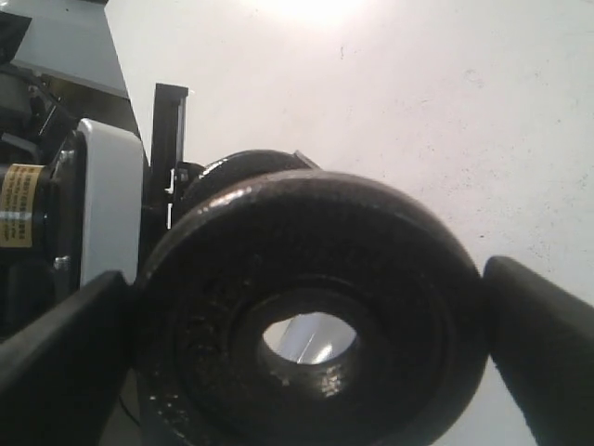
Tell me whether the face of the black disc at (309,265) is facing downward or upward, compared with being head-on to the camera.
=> Down.
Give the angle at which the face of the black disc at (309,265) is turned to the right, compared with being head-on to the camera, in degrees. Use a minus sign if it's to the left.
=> 3
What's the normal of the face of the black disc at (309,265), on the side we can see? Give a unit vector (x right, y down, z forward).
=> x=0.02, y=0.22, z=-0.98
